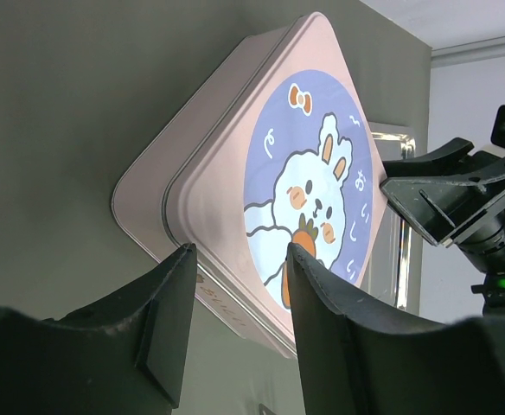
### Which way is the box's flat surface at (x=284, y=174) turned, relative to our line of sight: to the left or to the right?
right

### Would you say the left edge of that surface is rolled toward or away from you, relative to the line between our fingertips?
toward

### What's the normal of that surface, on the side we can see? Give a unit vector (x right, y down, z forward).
x=0.74, y=0.03, z=-0.67

